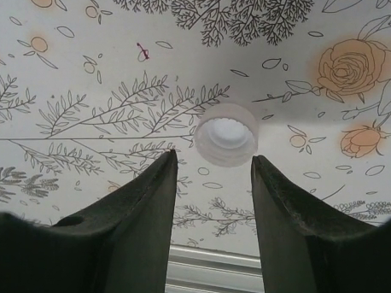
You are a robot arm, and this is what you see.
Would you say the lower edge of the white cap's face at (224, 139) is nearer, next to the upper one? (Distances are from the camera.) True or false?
False
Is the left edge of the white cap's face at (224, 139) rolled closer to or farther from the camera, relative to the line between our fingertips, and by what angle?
5° farther from the camera
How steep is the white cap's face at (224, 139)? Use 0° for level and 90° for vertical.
6°
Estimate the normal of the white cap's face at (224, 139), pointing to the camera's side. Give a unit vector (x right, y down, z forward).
(-0.14, 0.55, -0.82)
